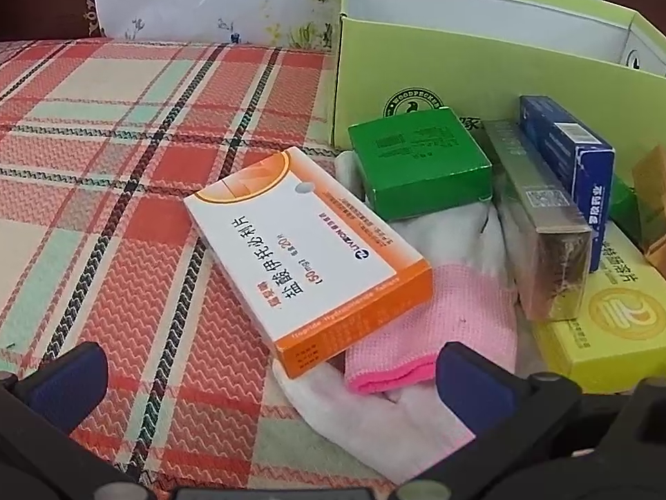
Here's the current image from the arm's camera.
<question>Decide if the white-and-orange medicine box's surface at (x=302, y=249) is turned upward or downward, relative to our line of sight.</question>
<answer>Up.</answer>
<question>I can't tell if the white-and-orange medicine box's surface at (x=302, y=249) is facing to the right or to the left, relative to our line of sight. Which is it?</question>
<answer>Left.</answer>
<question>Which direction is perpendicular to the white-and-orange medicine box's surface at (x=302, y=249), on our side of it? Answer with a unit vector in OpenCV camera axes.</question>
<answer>(-0.14, -0.72, -0.68)</answer>
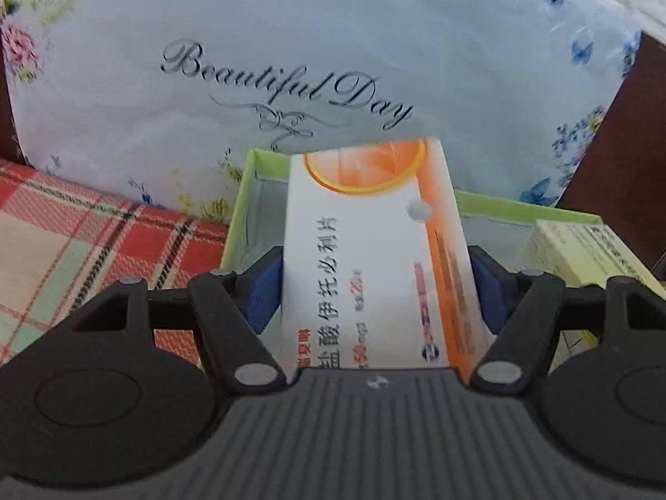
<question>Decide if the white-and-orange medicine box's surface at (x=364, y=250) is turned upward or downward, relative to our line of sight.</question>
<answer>Up.</answer>
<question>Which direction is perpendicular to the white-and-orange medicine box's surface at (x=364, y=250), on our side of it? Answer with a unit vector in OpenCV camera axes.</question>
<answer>(-0.06, -0.49, -0.87)</answer>
